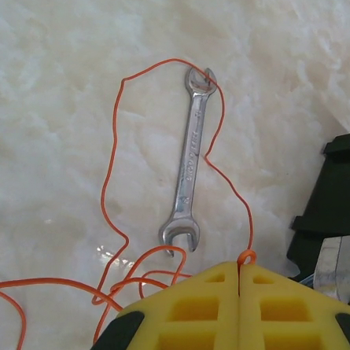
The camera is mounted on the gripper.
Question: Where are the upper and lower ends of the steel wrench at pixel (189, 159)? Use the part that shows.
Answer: (202, 69) and (177, 249)

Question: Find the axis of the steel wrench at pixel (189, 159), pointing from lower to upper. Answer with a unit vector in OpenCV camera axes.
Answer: x=0.14, y=-0.98, z=0.15

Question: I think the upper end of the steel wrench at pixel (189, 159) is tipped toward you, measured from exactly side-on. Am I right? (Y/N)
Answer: N

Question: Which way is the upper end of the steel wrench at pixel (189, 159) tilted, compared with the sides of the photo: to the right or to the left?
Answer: To the right

